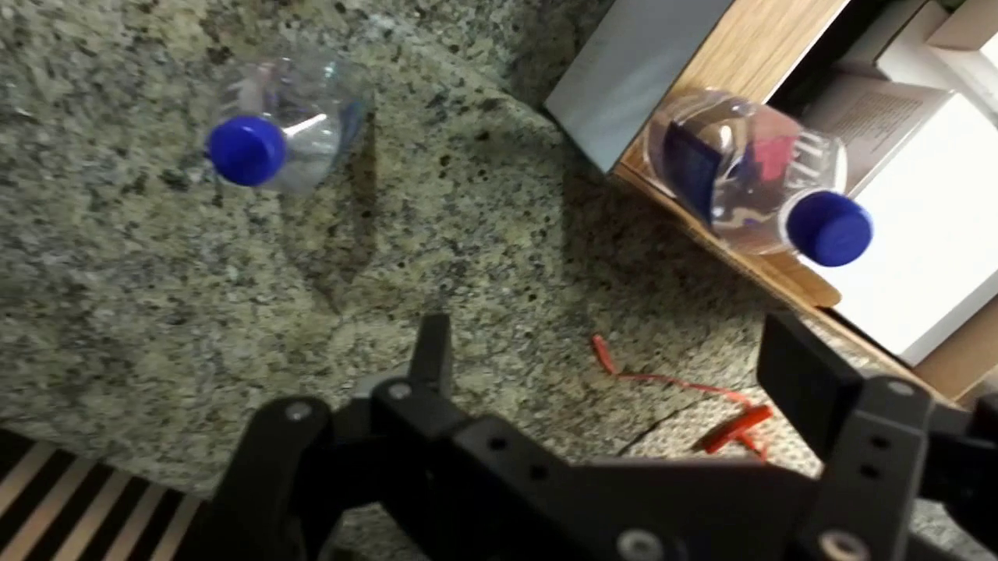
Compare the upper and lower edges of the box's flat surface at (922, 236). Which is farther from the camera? lower
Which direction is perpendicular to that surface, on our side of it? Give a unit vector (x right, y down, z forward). (-0.01, 0.43, -0.90)
